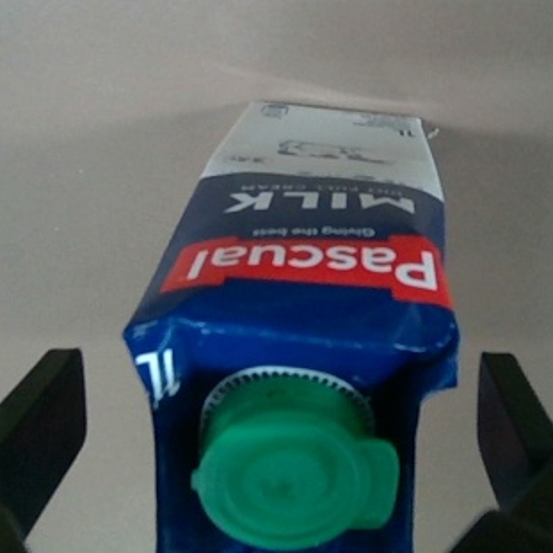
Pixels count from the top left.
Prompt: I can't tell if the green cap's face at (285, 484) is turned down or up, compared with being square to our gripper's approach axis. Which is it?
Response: down

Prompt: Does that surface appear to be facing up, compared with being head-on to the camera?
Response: no

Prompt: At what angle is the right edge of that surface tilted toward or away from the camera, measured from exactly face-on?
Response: 5 degrees toward

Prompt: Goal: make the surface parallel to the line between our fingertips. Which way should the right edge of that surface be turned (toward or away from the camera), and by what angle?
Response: turn it 1 degree away from the camera

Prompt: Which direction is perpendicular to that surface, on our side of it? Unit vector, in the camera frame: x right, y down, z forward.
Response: [-0.08, 0.43, -0.90]

